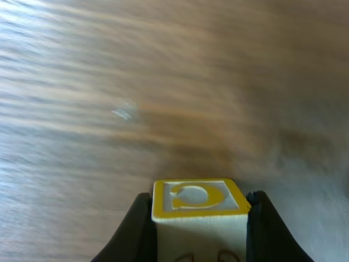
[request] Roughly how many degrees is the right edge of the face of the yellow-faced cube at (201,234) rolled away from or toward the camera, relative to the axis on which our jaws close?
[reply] Away by 8°.
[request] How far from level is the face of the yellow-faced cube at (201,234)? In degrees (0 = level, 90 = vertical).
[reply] 1°.
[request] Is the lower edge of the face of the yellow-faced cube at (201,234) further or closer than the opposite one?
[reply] Further.
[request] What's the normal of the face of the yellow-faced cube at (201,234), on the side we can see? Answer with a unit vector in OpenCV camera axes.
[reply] x=0.02, y=0.33, z=-0.94
